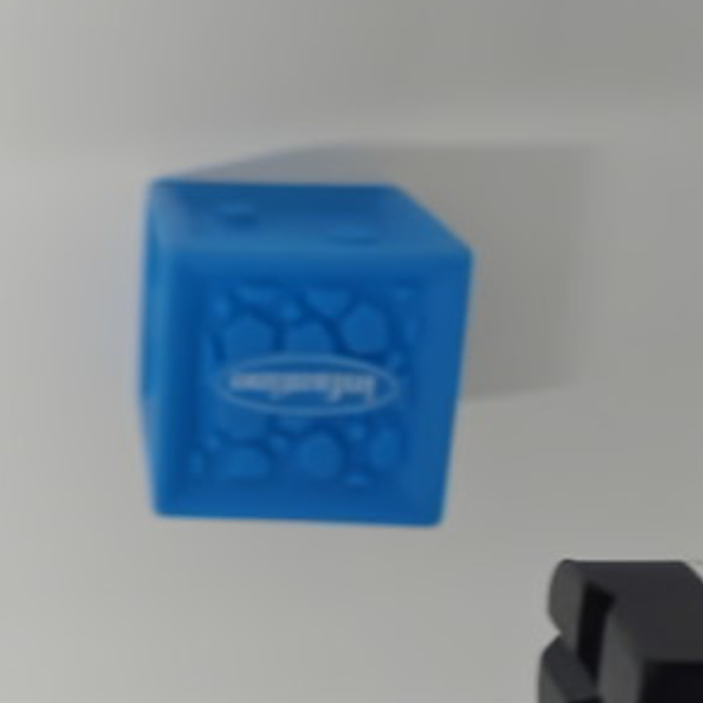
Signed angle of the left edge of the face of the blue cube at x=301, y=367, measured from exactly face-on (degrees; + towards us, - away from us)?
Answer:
10
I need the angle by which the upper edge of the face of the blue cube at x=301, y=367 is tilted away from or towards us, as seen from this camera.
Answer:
towards by 21°
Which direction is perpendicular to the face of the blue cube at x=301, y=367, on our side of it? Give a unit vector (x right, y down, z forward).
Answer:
(0.19, 0.34, -0.92)
